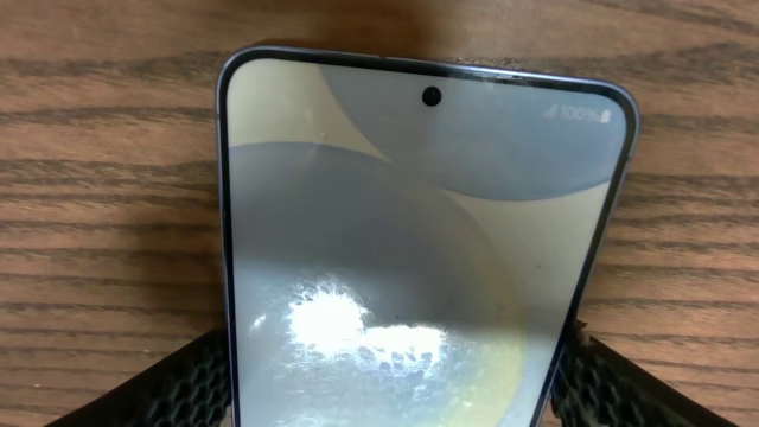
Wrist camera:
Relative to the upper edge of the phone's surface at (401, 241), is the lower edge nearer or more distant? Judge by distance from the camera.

More distant.

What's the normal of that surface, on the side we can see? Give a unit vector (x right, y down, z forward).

x=0.00, y=0.33, z=-0.94

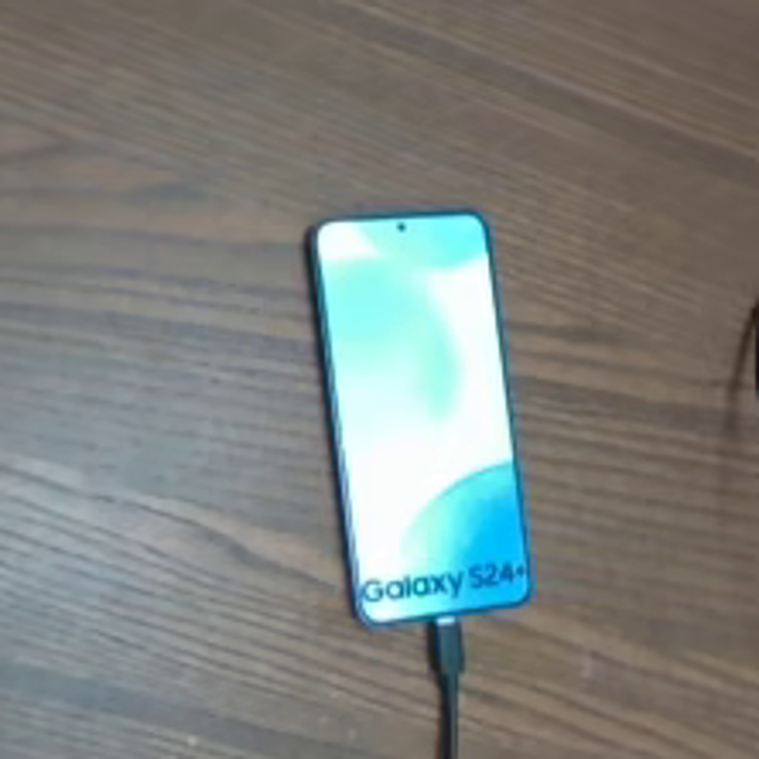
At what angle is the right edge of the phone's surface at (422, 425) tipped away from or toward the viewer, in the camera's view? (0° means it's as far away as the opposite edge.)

28 degrees away.

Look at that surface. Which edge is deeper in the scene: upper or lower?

Upper.

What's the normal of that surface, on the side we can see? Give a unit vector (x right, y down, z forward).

x=0.42, y=-0.17, z=-0.89

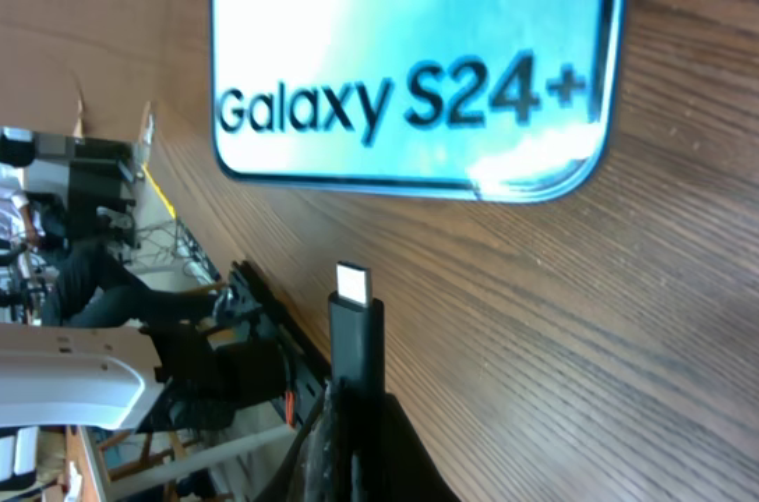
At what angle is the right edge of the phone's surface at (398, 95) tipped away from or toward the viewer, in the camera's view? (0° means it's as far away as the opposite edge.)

34 degrees toward.

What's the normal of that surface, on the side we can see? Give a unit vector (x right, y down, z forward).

x=-0.58, y=0.14, z=-0.80

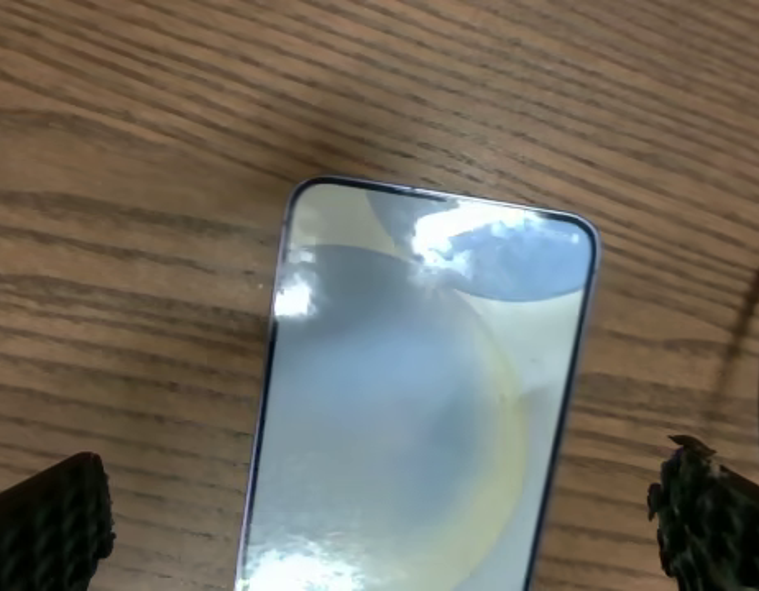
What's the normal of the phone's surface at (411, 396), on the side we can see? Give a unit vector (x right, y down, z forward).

x=0.07, y=0.14, z=-0.99

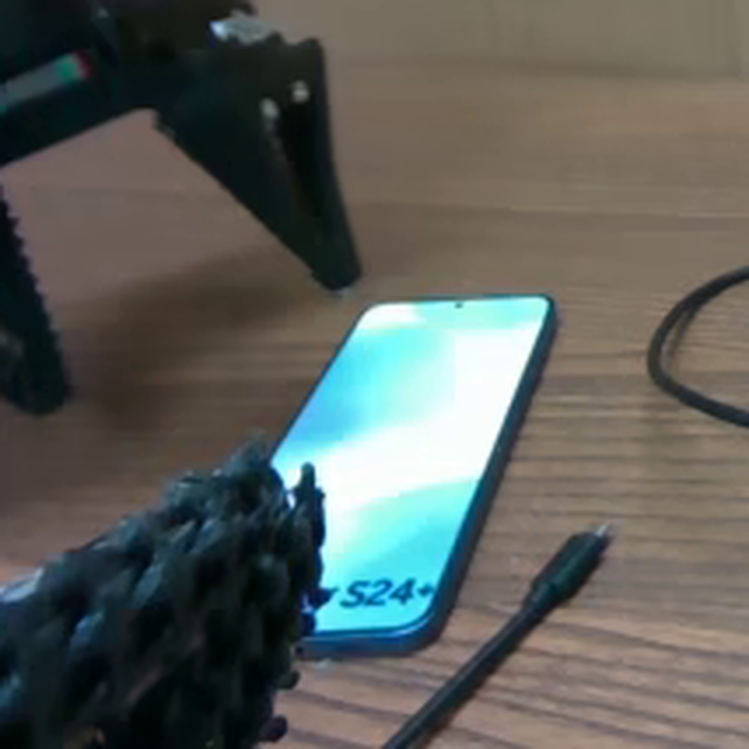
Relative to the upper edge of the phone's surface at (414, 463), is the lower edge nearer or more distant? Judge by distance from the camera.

Nearer.

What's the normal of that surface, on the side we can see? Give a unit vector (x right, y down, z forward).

x=-0.27, y=-0.79, z=-0.55

